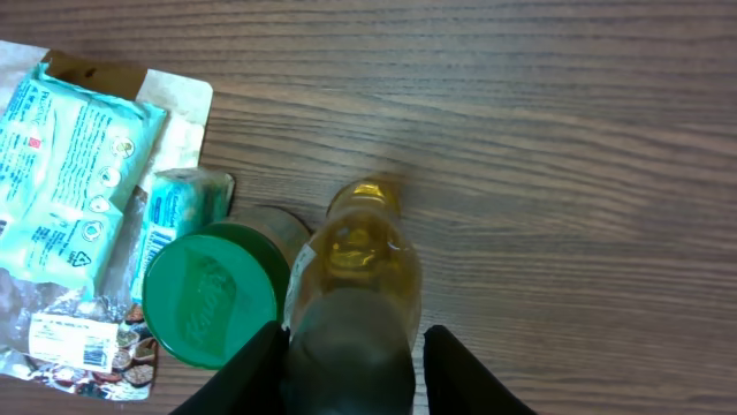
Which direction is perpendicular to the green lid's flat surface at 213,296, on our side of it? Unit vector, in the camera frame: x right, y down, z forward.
(-0.08, 0.13, -0.99)
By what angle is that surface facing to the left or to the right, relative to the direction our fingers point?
to the left by 5 deg
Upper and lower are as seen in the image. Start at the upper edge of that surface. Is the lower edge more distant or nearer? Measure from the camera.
more distant
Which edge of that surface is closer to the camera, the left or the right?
the right edge
